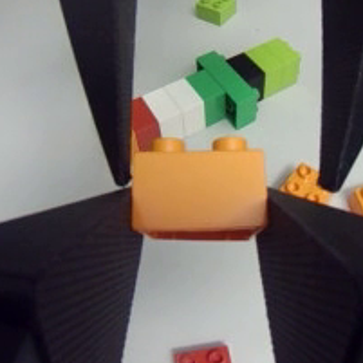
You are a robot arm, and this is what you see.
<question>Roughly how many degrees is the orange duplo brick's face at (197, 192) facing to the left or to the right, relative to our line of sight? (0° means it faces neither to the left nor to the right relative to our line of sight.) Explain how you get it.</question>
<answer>Normal (right, down, forward): [-0.07, -0.11, -0.99]
Result: Left by 2 deg</answer>
